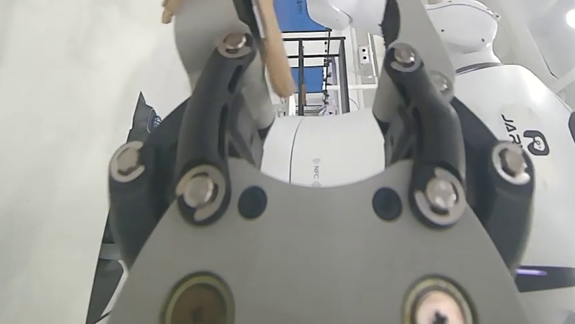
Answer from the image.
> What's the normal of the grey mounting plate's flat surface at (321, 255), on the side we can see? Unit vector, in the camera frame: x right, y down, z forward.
x=-0.10, y=-0.42, z=-0.90
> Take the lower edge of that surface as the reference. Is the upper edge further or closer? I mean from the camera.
Further.
